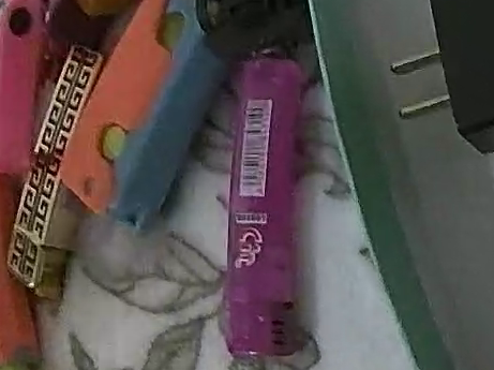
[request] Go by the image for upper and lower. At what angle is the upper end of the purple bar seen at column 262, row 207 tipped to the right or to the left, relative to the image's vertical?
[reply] 3° right
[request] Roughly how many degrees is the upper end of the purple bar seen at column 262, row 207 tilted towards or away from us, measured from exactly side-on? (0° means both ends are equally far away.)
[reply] 8° away
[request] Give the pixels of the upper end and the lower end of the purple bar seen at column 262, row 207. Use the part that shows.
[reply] column 278, row 57 and column 260, row 357
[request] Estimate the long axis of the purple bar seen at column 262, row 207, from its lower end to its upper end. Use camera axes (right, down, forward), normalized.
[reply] [0.10, -0.98, 0.16]
